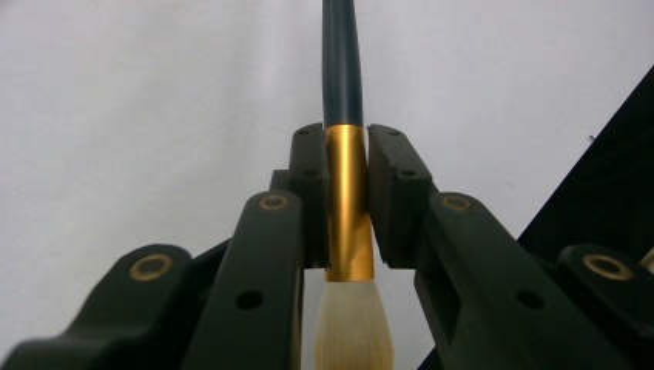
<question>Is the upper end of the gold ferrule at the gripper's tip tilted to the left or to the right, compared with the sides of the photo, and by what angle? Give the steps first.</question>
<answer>Ends: upper (344, 125); lower (353, 280)
Result: 3° left</answer>
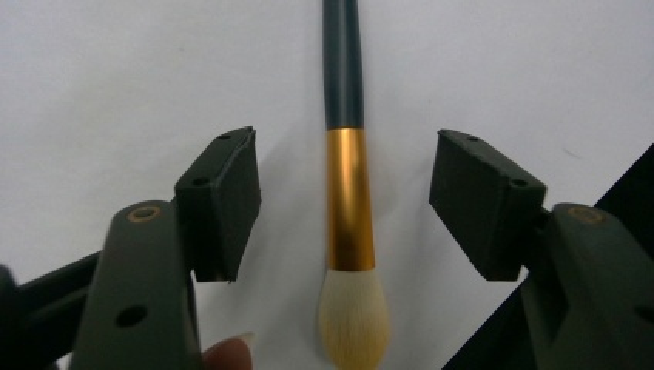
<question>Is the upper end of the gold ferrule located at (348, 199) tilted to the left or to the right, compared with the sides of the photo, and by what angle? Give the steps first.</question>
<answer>Ends: upper (345, 129); lower (352, 270)
Result: 3° left</answer>
